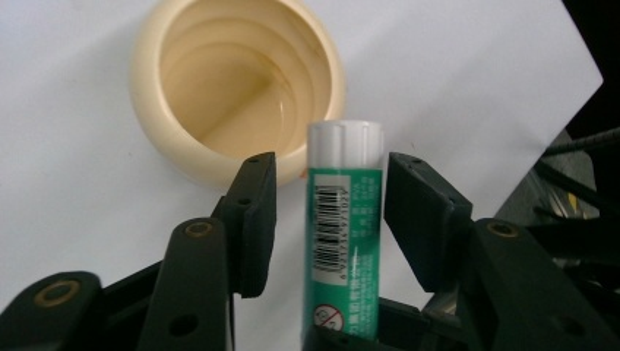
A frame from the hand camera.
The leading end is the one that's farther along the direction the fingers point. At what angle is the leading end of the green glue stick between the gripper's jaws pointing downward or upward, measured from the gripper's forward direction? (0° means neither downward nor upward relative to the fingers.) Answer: 73° upward
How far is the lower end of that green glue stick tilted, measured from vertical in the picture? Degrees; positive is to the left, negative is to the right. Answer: 3
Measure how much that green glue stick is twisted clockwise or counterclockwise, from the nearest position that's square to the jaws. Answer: 2° clockwise
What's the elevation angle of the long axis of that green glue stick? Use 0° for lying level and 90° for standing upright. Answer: 3°
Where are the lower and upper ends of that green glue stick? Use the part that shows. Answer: (340, 338) and (350, 120)
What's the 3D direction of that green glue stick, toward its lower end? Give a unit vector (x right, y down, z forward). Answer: x=-0.04, y=1.00, z=0.02
